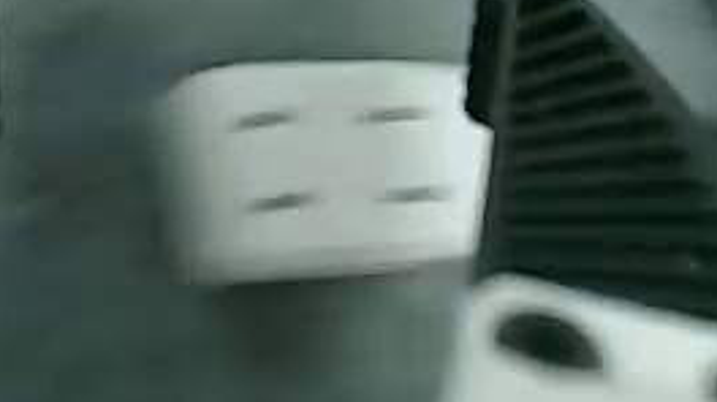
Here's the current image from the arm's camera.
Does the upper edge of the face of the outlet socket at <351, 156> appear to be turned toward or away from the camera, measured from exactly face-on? Away
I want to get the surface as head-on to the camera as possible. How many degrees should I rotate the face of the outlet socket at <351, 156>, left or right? Turn it left by 27 deg
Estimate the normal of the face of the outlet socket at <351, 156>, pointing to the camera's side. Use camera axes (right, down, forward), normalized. (0.44, -0.22, -0.87)
